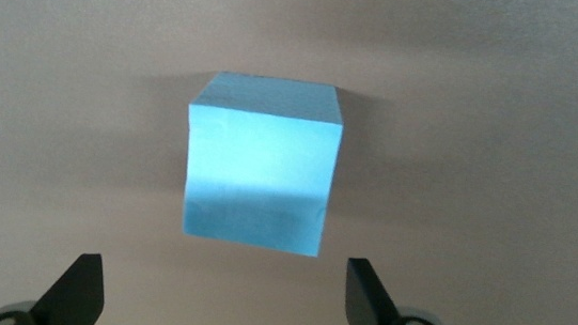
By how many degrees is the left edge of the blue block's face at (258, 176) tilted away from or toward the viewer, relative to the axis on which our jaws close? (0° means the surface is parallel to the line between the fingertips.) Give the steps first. Normal (right, down, forward): x=-0.04, y=0.38, z=-0.93
Line between the fingertips: x=1.00, y=-0.02, z=0.08
Result: 7° away.
